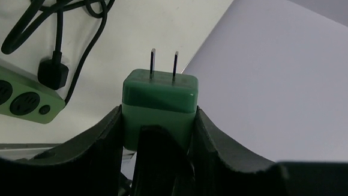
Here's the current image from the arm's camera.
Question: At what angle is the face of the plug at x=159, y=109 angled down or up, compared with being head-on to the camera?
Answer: 25° down

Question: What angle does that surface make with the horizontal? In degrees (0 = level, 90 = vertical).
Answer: 63°

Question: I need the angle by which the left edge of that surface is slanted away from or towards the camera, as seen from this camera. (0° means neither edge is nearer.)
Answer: 7° away

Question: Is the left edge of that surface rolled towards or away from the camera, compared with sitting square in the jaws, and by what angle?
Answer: 3° away

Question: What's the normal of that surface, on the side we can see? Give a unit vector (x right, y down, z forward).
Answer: (-0.05, 0.38, -0.93)

